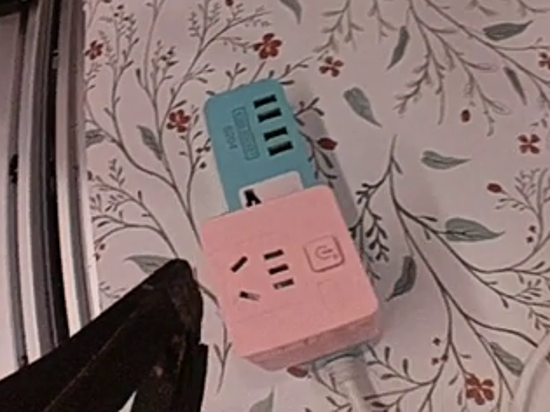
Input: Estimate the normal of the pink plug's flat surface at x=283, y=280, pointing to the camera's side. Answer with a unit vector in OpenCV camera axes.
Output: [-0.14, -0.35, -0.92]
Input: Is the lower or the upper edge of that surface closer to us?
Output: The lower edge
